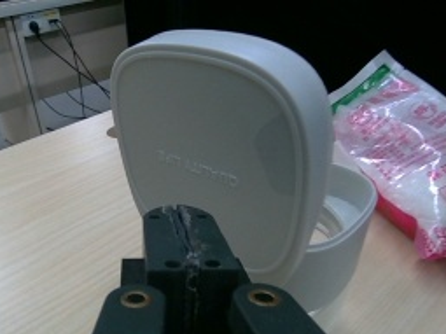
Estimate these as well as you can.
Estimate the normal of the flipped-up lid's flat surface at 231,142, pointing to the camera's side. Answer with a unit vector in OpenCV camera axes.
[-0.60, 0.45, -0.67]
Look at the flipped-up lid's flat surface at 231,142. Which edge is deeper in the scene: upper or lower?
lower
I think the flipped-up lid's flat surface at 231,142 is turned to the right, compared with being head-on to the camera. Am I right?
no
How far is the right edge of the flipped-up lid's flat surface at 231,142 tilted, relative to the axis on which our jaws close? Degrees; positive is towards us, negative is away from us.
45
